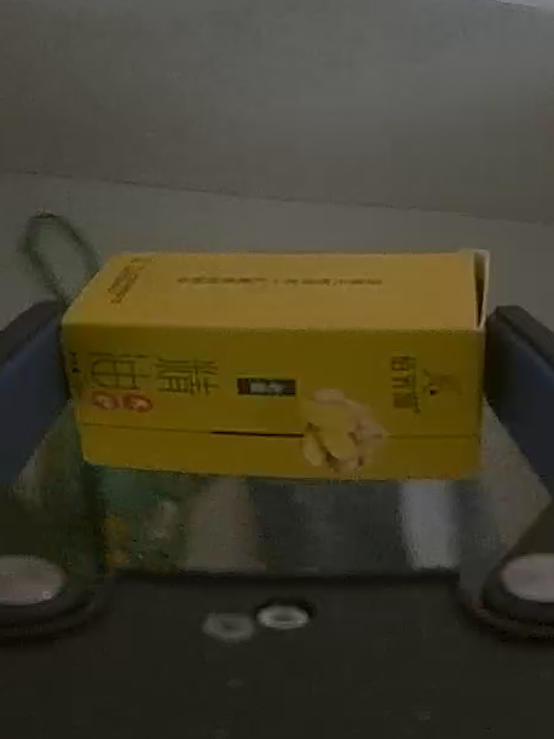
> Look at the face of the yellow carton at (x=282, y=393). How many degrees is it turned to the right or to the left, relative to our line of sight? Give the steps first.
Normal (right, down, forward): (-0.11, 0.54, -0.84)
Result: 7 degrees left
